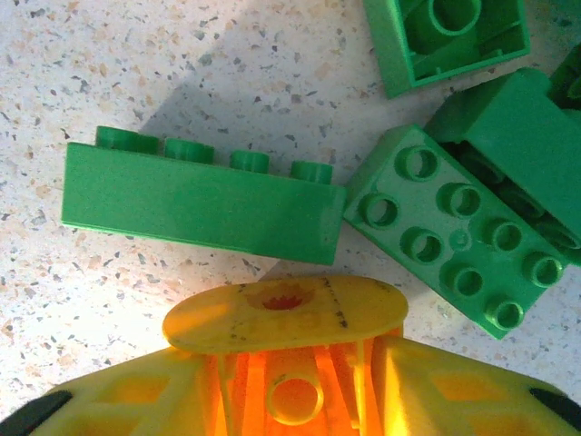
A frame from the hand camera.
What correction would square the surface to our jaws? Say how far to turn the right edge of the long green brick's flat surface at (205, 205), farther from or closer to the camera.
turn it 4° closer to the camera
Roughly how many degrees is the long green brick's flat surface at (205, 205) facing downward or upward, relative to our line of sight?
7° downward
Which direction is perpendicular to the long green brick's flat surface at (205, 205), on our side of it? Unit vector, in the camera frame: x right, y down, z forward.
(0.06, 0.16, -0.99)
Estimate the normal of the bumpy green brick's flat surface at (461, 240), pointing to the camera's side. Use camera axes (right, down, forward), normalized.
(0.03, 0.19, -0.98)
